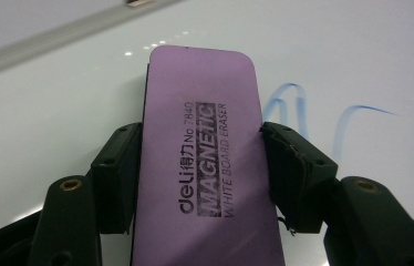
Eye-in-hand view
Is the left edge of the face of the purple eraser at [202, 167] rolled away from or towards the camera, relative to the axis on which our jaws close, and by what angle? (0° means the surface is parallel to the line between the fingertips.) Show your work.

Normal (right, down, forward): [0.19, -0.40, -0.90]
Line between the fingertips: [0.99, 0.00, 0.11]
Result: 5° towards the camera

